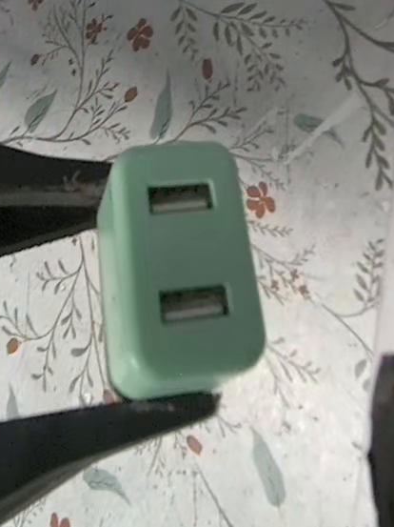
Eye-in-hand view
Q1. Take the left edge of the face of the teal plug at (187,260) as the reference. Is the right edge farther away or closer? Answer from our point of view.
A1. farther away

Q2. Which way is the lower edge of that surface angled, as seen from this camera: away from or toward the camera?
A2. toward

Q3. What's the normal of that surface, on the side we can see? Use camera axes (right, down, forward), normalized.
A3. (0.21, -0.20, -0.96)

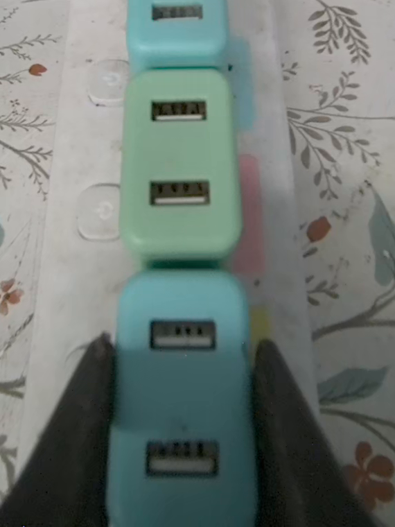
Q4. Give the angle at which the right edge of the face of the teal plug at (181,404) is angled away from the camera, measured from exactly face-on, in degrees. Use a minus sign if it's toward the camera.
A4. 0

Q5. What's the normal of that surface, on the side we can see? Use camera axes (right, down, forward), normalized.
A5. (0.03, -0.14, -0.99)

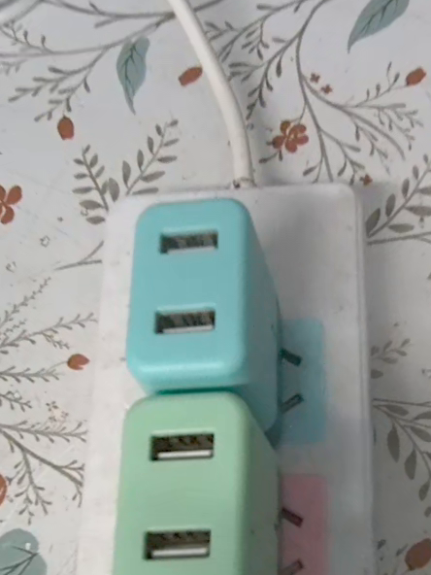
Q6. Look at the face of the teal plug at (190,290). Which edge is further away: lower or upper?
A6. upper

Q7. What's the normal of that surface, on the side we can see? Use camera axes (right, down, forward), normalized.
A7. (-0.22, -0.52, -0.82)

